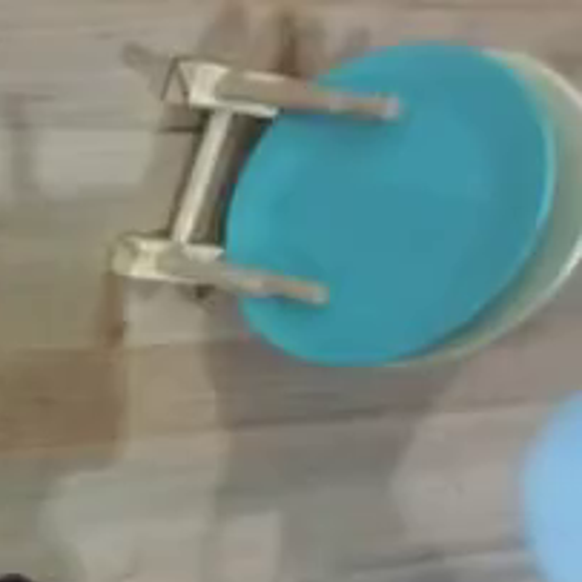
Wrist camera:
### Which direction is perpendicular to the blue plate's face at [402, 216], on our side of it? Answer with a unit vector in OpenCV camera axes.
[-0.52, -0.11, -0.85]

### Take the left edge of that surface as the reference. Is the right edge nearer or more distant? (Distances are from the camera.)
nearer

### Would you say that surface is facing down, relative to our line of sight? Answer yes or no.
no

